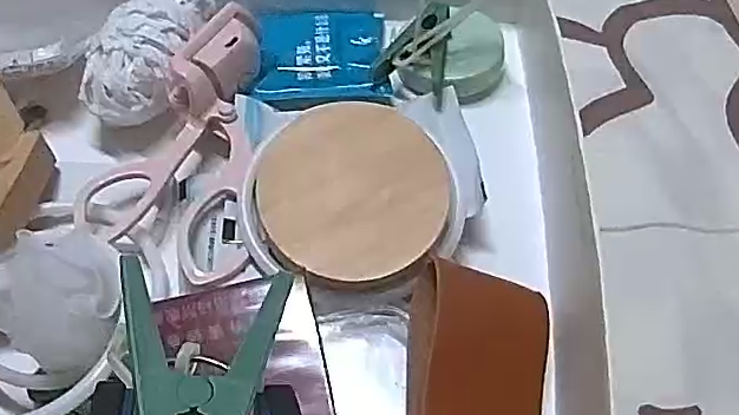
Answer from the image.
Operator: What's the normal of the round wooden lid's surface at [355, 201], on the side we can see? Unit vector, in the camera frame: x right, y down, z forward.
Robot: x=0.03, y=-0.39, z=-0.92
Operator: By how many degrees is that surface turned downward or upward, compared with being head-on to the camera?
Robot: Upward by 24 degrees
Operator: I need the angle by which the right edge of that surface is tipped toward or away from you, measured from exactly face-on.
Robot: Away from me by 1 degree
